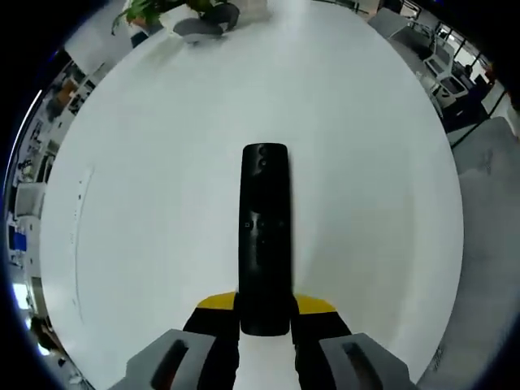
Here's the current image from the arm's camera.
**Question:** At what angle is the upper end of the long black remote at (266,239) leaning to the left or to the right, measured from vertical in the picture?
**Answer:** 0°.

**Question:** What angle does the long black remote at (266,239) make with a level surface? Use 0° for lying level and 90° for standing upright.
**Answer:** 1°.

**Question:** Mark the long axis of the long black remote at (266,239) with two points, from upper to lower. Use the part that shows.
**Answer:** (267,143) and (266,335)

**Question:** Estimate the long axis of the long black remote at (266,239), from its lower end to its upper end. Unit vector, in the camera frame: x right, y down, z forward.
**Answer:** (0.02, -0.96, 0.29)

